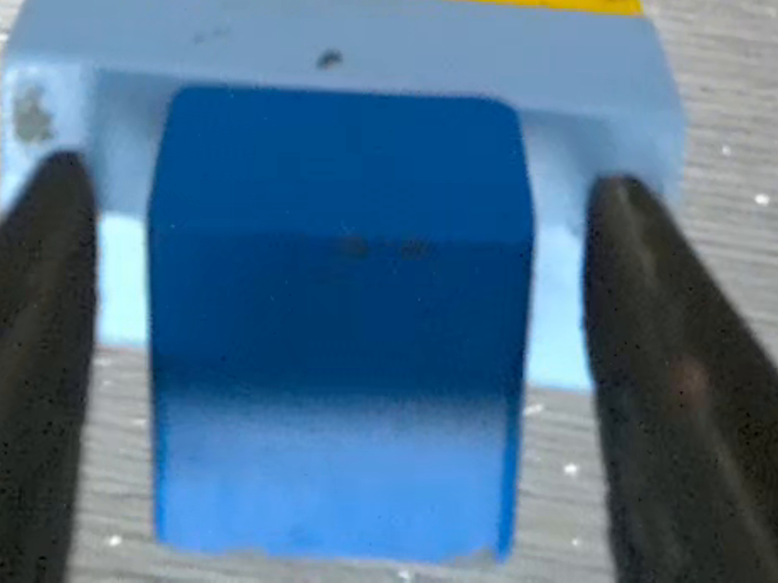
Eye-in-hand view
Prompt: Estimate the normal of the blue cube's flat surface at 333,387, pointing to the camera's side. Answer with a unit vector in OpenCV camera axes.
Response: [-0.01, 0.69, -0.73]

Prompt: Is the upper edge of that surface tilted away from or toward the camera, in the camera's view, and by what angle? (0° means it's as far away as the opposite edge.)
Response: 47 degrees toward the camera

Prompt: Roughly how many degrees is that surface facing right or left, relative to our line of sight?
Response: 4 degrees left

